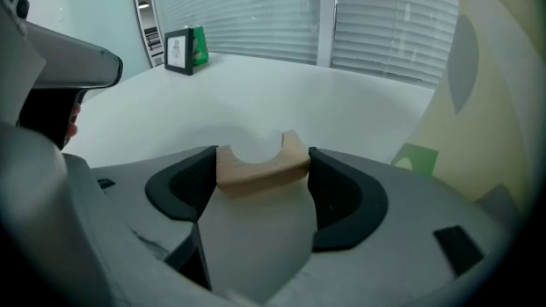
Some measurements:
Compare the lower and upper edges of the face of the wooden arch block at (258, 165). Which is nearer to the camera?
Lower
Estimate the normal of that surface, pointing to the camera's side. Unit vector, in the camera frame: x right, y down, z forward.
x=0.03, y=-0.56, z=-0.83
